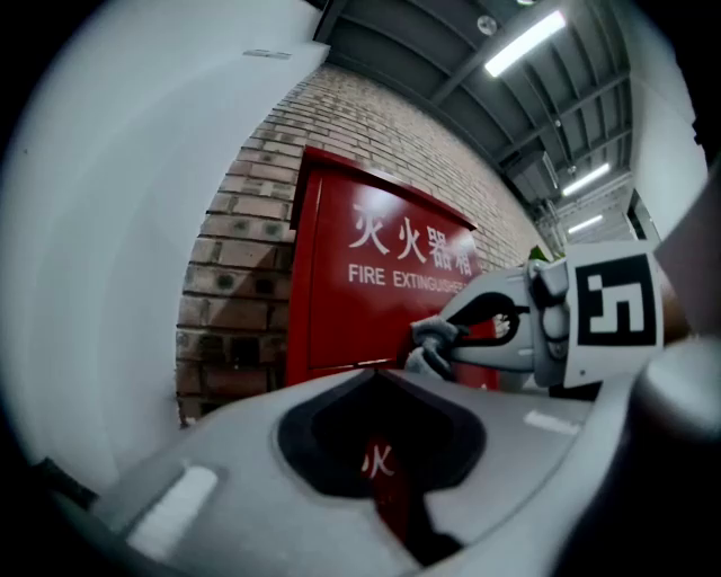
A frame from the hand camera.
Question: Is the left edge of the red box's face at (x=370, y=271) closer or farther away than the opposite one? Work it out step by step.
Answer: Normal (right, down, forward): (0.42, -0.25, -0.87)
Result: Closer.

